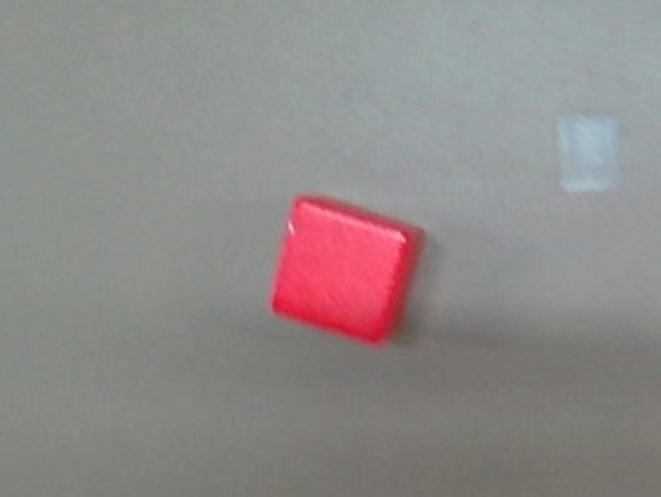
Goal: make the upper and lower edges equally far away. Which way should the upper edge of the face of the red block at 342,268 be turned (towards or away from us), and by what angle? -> Turn it 4 degrees away from us.
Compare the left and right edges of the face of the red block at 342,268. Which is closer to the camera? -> The right edge.
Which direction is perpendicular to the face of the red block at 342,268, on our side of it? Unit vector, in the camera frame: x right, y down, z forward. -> x=-0.19, y=0.04, z=-0.98
